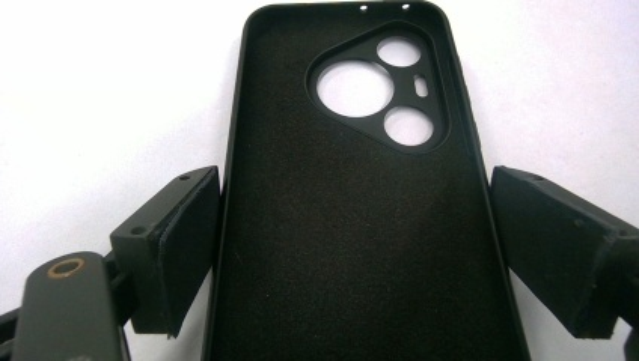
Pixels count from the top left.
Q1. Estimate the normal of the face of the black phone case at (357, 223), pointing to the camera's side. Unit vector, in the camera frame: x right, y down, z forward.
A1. [-0.02, -0.44, -0.90]

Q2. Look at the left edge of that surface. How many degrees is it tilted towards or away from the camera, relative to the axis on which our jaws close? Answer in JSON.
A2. {"direction": "away", "degrees": 1}

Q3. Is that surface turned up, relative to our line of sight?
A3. Yep.

